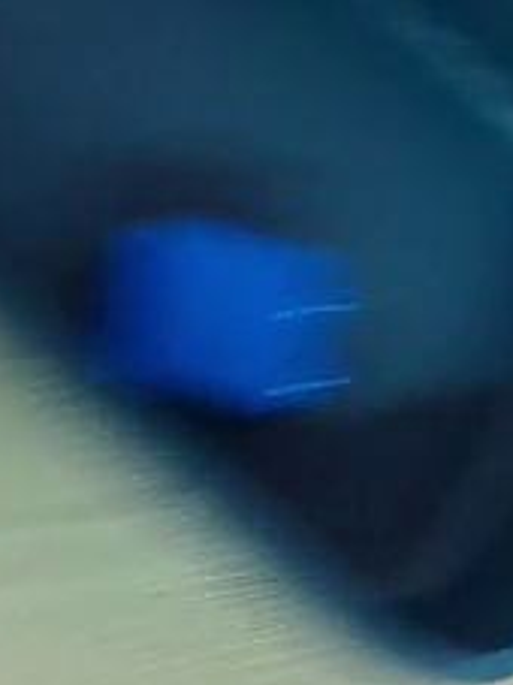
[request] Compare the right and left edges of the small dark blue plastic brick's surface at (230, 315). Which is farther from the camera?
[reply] right
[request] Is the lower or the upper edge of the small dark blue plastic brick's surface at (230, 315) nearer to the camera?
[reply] lower
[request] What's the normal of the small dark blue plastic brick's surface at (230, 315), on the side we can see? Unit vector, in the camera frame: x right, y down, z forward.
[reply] x=0.29, y=-0.18, z=-0.94
